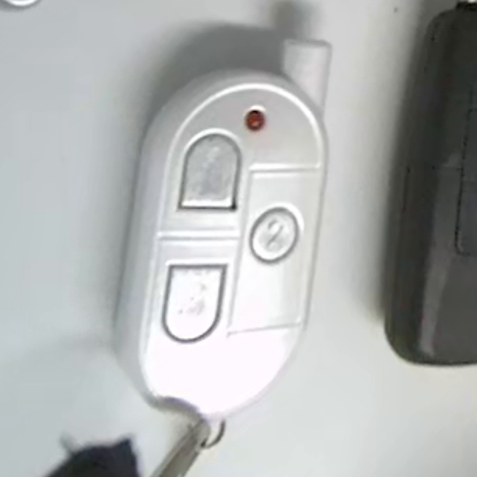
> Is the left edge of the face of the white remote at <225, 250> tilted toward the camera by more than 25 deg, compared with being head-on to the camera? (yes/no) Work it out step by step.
Normal (right, down, forward): x=0.28, y=0.21, z=-0.94
Result: No
